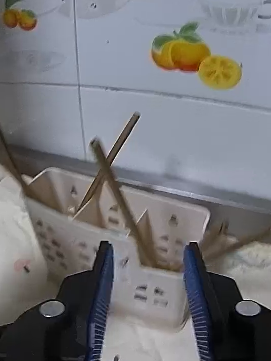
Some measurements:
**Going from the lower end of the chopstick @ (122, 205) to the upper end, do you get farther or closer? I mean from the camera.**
closer

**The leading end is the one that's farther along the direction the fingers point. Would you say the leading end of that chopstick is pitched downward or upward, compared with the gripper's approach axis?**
down

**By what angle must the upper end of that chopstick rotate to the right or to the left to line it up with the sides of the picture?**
turn it right by 26 degrees

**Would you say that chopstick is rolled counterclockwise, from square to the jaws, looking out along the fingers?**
yep

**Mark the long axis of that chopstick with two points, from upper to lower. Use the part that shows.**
(91, 139) and (155, 270)

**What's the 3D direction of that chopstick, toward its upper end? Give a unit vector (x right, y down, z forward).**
(-0.31, -0.74, -0.60)

